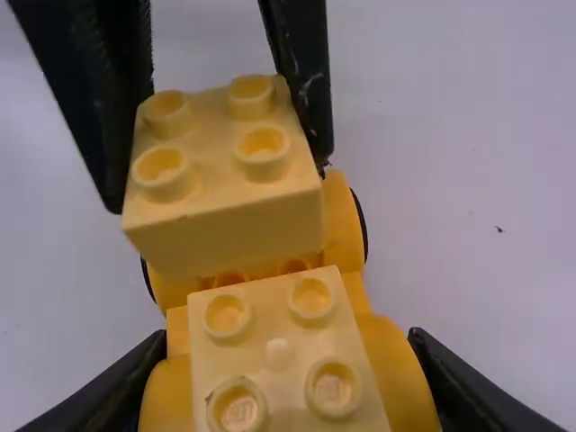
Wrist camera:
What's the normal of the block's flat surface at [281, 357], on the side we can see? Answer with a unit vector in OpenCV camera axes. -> x=-0.03, y=-0.60, z=-0.80
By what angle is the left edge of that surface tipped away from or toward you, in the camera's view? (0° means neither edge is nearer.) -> 3 deg away
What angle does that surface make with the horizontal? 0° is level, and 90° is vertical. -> 1 deg
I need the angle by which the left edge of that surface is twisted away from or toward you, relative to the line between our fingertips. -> 1 deg away
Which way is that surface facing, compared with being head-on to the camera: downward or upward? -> up
